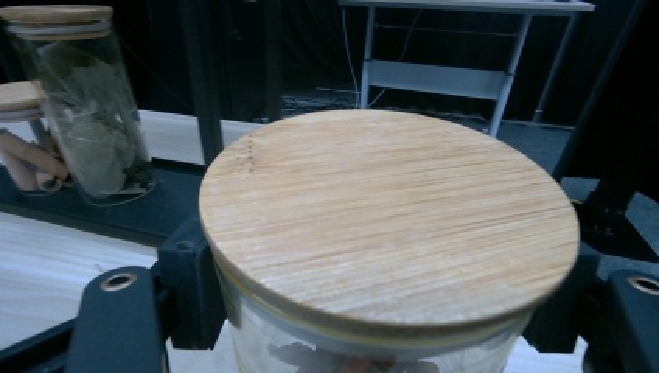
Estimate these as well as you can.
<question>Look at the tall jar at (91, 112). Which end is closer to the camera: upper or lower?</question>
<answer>Upper.</answer>
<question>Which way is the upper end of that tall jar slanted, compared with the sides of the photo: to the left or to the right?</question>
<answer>Left.</answer>
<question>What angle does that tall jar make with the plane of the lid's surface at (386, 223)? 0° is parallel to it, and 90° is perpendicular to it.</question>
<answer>85 deg.</answer>
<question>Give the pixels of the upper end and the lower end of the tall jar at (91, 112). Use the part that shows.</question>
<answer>(58, 5) and (119, 203)</answer>
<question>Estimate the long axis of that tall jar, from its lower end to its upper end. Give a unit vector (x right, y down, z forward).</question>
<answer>[0.07, -0.85, -0.52]</answer>
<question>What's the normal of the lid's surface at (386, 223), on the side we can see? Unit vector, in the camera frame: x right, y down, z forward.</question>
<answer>[0.04, -0.80, -0.60]</answer>
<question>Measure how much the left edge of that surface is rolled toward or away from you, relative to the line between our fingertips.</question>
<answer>Toward by 2 deg.</answer>
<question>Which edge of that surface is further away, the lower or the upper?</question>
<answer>Upper.</answer>
